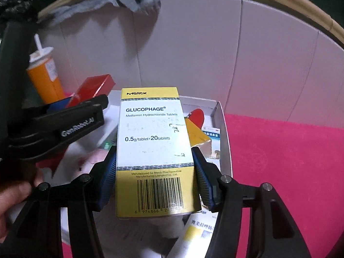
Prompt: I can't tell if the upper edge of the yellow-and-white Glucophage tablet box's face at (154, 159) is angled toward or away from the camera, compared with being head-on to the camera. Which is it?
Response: away

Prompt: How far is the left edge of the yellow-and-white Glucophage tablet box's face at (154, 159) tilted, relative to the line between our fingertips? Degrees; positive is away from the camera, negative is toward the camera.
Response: -1

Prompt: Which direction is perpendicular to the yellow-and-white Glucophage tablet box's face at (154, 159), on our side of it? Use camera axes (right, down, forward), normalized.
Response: (0.13, -0.52, -0.84)

